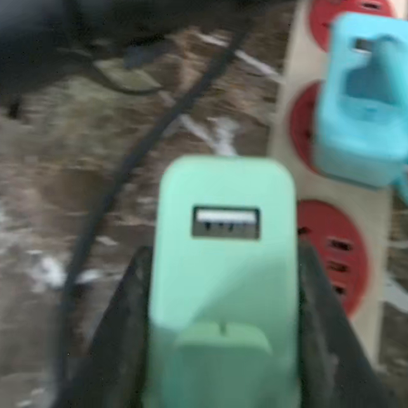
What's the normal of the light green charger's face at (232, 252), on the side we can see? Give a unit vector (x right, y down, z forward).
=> x=-0.04, y=0.06, z=-1.00
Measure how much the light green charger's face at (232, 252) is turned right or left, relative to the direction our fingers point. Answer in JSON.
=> {"direction": "none", "degrees": 0}
